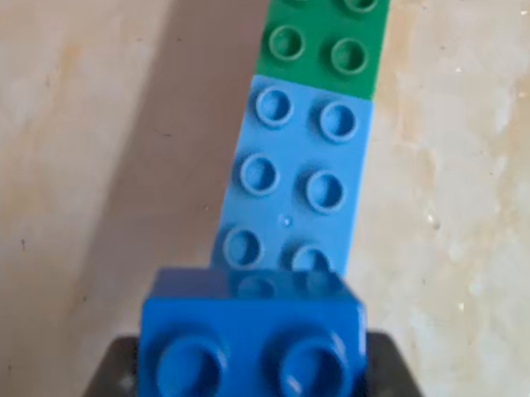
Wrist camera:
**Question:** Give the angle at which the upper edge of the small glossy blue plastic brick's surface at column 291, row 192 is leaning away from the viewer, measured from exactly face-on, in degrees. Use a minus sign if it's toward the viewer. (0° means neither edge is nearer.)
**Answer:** 5

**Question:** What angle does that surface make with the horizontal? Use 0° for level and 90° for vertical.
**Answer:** 1°.

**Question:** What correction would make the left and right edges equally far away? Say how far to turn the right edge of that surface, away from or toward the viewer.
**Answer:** Turn it away from the viewer by 1°.

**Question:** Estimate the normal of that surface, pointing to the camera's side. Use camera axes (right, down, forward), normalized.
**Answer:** x=-0.06, y=-0.08, z=-0.99

